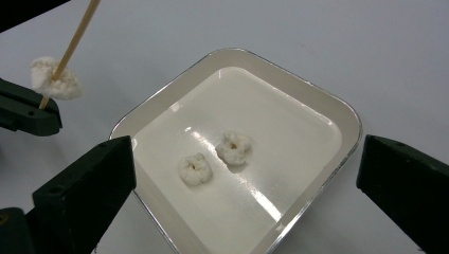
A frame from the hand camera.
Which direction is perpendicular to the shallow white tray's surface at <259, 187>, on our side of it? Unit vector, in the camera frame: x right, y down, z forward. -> [-0.17, -0.56, -0.81]
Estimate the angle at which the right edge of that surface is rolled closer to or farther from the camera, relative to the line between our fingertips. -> closer by 10 degrees
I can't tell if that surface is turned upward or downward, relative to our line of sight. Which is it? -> up
